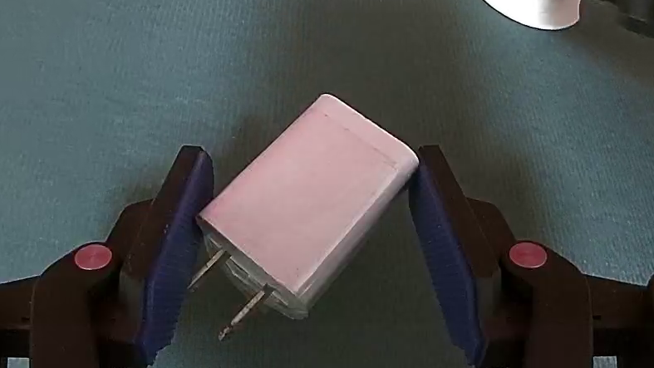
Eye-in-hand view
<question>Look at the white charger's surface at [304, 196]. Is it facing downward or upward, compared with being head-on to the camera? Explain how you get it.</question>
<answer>Normal (right, down, forward): [0.07, -0.38, -0.92]
Result: Upward</answer>
